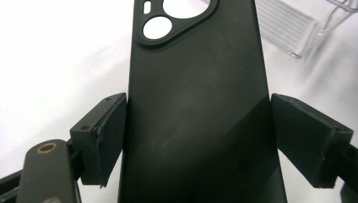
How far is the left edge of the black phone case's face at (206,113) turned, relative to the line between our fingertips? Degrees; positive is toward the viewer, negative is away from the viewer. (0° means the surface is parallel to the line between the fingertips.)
-4
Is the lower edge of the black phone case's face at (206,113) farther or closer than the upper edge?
Closer.
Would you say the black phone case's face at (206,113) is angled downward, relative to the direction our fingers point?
No.
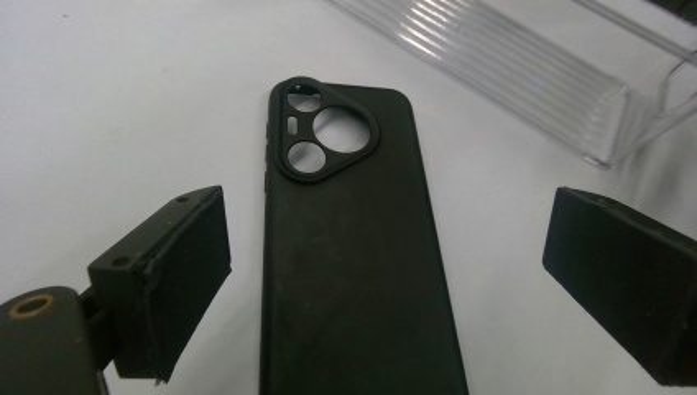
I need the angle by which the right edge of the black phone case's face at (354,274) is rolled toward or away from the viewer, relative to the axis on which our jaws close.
10° away.
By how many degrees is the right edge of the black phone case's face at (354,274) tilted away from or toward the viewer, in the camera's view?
11° away.
